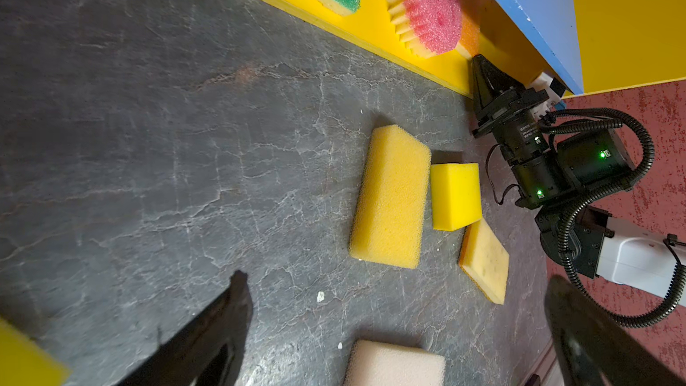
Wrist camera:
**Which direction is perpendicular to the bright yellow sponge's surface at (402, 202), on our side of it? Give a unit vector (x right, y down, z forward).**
(0.63, 0.02, -0.77)

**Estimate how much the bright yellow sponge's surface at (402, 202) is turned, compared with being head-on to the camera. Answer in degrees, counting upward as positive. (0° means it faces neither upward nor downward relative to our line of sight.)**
-2

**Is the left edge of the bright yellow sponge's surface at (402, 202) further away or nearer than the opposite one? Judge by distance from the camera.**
nearer

